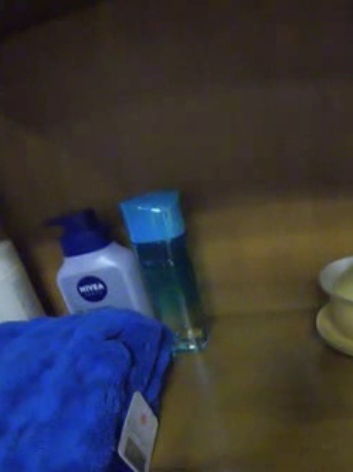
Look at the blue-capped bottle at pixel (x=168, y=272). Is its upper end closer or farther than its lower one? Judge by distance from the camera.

Closer

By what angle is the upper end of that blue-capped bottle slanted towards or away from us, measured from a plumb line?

Towards by 2 degrees

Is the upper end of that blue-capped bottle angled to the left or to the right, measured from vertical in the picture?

Left

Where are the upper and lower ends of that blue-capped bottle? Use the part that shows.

(x=146, y=194) and (x=193, y=351)

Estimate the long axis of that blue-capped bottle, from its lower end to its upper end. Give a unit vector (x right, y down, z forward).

x=-0.22, y=-0.92, z=-0.34

